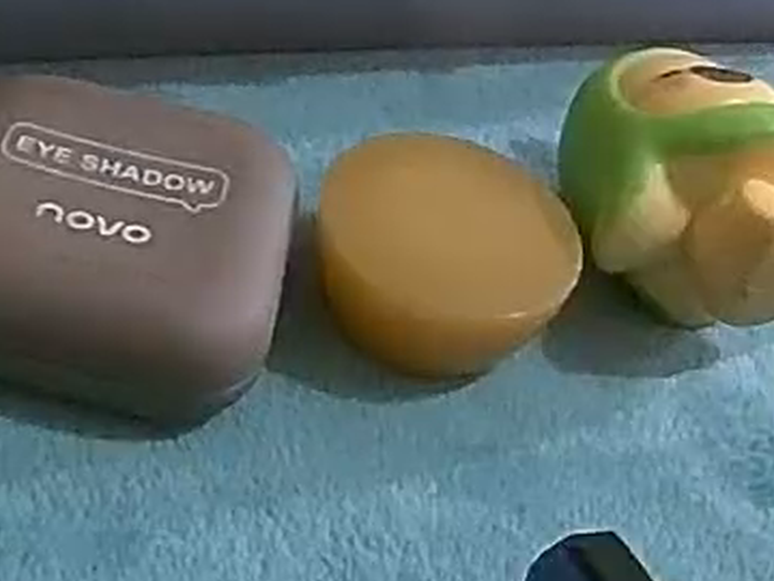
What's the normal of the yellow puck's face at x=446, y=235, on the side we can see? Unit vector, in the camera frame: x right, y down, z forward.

(0.27, -0.66, -0.70)

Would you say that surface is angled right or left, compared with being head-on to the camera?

right

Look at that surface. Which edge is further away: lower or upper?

upper

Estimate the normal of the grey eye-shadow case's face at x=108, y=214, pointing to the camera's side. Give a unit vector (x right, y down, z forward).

(0.28, -0.68, -0.67)

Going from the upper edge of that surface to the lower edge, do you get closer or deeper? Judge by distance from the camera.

closer

